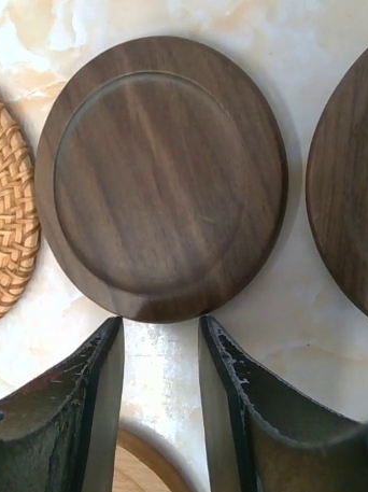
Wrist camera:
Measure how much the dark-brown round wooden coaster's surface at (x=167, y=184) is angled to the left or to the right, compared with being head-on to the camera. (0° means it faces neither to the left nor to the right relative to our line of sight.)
To the left by 27 degrees.
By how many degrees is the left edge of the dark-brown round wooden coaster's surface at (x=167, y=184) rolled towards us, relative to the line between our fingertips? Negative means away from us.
-26
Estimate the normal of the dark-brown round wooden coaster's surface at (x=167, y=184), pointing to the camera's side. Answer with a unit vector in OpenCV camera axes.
x=-0.42, y=0.10, z=-0.90
